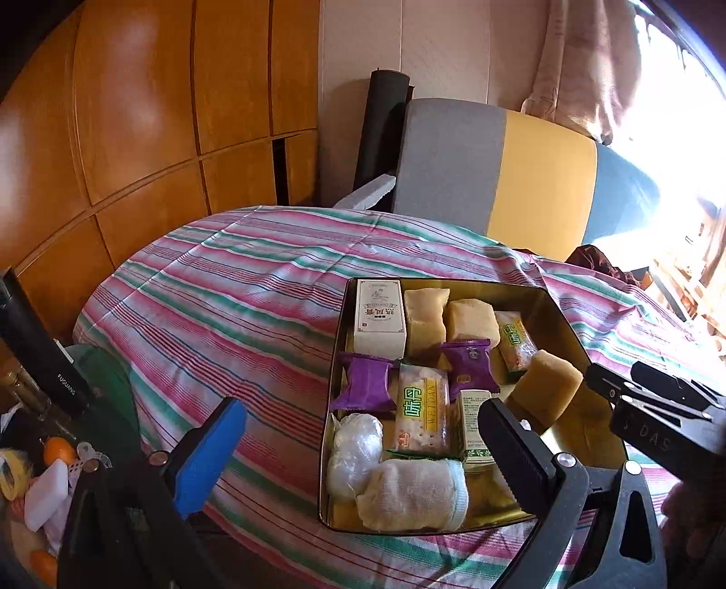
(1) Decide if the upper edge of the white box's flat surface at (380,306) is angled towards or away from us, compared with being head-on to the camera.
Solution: Away.
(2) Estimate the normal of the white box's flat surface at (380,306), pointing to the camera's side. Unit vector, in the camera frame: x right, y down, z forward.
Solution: [-0.01, -0.80, -0.60]
